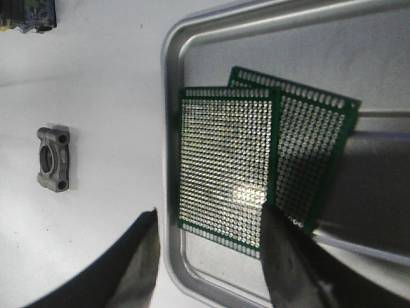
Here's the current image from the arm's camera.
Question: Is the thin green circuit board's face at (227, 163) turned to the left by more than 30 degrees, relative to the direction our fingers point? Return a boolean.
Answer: True

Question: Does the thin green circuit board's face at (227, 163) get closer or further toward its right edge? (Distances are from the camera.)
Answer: Closer.

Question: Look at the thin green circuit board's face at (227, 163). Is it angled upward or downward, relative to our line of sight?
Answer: Downward.

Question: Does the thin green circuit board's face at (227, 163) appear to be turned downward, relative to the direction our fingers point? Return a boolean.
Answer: False

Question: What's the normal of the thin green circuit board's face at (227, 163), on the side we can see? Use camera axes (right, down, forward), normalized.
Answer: (-0.66, 0.09, -0.75)

